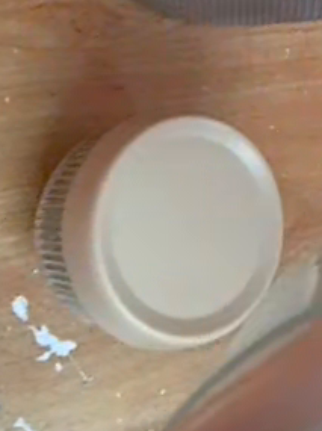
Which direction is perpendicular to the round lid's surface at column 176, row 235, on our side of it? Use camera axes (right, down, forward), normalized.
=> [0.45, -0.01, -0.89]
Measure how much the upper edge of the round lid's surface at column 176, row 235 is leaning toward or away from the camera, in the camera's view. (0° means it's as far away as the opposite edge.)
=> 0°.
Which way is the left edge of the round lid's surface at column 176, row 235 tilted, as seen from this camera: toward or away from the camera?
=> Toward the camera.
